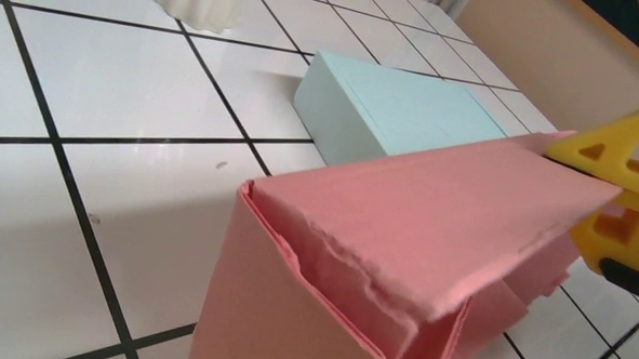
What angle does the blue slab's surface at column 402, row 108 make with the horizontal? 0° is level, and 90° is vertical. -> 1°
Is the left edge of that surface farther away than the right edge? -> No
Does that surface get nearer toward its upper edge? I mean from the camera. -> No
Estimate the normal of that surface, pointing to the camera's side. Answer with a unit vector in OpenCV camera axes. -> [0.47, -0.67, -0.57]
